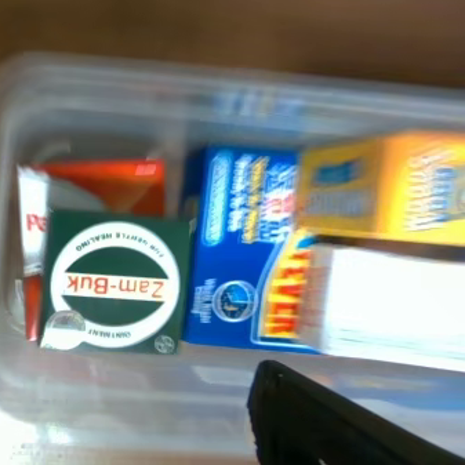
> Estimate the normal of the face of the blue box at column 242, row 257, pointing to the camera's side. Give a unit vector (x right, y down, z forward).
(0.42, 0.04, -0.91)
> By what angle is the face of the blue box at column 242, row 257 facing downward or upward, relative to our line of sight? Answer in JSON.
{"direction": "down", "degrees": 6}
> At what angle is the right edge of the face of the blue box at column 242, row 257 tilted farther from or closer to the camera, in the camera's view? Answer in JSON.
{"direction": "farther", "degrees": 26}
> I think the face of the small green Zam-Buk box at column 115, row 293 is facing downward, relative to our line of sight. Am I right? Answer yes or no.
Yes.
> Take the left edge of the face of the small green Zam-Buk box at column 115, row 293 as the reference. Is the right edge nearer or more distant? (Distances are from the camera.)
More distant.
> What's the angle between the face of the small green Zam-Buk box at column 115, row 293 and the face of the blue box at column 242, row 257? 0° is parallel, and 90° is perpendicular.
4°.
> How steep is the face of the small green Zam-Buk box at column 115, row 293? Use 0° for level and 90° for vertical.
4°.
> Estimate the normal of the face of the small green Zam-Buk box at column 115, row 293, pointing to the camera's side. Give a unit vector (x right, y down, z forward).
(0.39, 0.09, -0.92)
